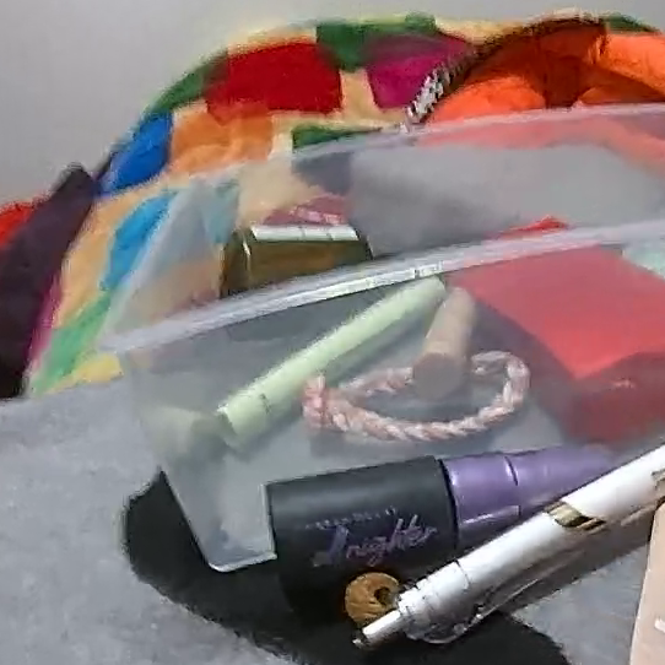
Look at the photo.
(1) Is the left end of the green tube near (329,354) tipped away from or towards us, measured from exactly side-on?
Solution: away from us
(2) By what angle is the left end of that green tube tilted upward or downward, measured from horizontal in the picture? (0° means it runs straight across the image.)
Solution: downward by 33 degrees
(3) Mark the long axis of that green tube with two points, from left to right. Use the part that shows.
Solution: (218,431) and (443,283)
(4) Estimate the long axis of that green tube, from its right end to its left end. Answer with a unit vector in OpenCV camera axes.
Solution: x=-0.83, y=0.51, z=0.22
